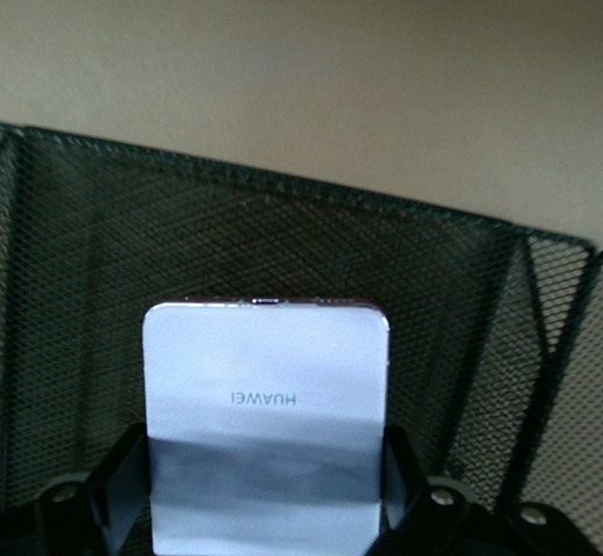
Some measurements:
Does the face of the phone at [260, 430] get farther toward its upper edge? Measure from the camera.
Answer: no
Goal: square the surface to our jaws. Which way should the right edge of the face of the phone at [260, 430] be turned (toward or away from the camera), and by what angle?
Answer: turn it 2 degrees away from the camera
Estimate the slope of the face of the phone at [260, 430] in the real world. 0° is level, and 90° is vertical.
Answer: 8 degrees
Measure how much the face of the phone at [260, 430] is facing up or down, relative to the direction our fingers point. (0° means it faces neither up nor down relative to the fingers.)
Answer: 2 degrees up
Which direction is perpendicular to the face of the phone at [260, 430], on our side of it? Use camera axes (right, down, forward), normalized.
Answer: [-0.03, 0.08, -1.00]
